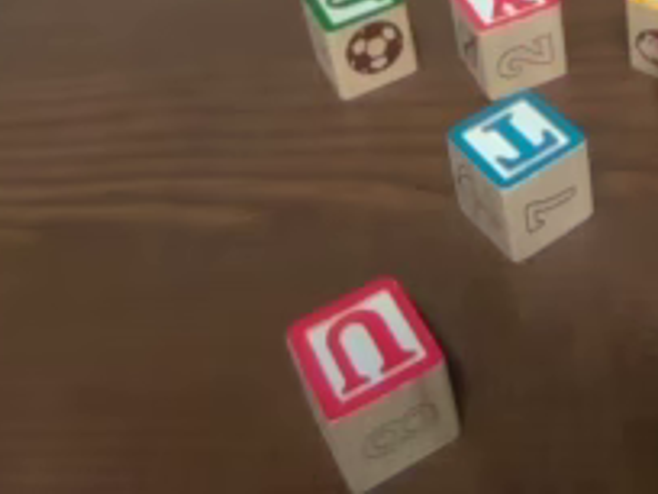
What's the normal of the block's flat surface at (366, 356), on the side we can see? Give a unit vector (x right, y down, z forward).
(-0.22, -0.64, -0.73)
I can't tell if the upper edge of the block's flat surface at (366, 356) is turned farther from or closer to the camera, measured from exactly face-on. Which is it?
Farther
